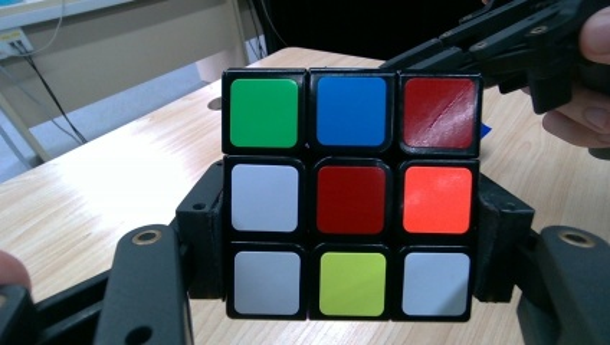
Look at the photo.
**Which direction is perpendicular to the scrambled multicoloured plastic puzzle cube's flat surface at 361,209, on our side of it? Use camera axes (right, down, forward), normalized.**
(-0.06, 0.11, -0.99)

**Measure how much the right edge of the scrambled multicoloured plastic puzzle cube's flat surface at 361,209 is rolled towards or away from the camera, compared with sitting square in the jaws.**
3 degrees towards the camera

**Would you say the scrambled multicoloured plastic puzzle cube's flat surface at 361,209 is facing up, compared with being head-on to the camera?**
Nope

